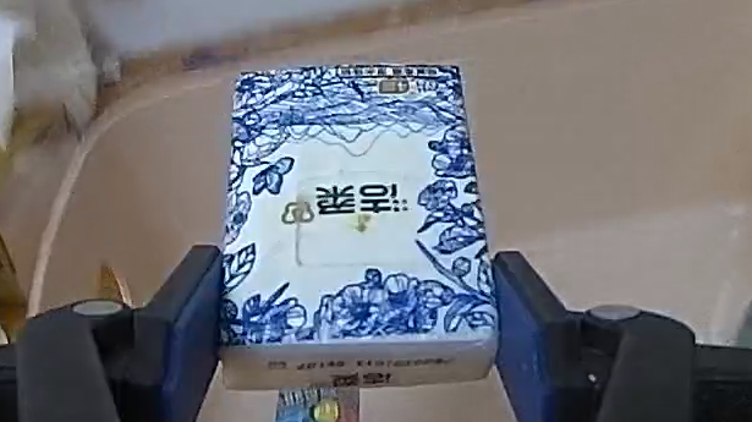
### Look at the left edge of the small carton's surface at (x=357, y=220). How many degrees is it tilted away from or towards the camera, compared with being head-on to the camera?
0 degrees

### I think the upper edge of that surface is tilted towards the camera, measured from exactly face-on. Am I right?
No

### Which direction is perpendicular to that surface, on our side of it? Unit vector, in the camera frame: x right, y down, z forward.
x=0.01, y=-0.61, z=-0.79

